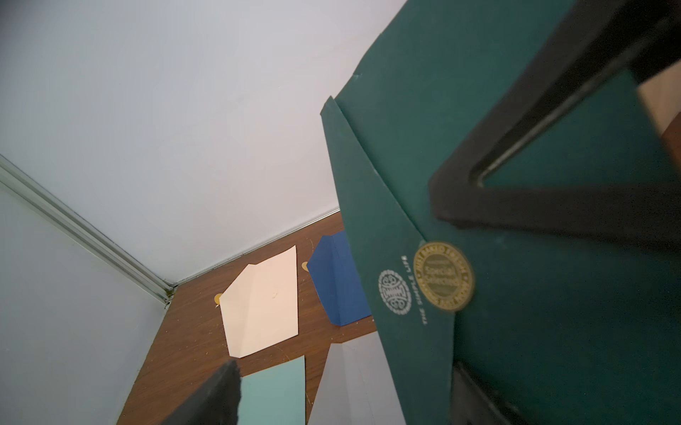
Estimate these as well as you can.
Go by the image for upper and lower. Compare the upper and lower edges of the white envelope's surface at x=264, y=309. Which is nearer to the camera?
lower

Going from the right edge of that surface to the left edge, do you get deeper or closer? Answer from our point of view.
deeper

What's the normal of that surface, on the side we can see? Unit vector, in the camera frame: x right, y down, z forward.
[-0.32, -0.77, -0.54]

